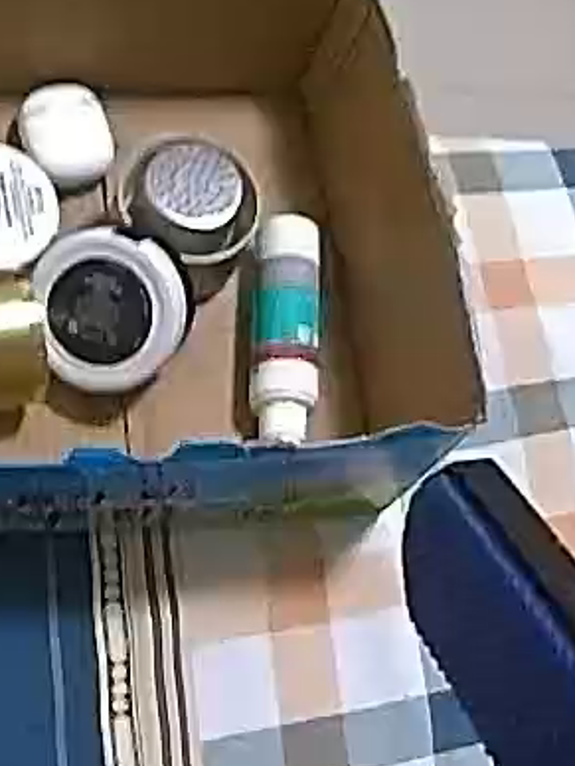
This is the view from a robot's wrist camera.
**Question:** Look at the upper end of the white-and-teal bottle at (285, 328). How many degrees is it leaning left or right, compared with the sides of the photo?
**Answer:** 1° right

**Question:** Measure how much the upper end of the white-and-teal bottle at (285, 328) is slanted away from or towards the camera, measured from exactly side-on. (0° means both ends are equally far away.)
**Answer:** 23° away

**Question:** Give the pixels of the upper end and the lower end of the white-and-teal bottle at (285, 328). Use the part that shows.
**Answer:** (287, 214) and (281, 443)

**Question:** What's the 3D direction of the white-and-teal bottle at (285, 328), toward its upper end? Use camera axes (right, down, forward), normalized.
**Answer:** [0.02, -0.94, 0.35]

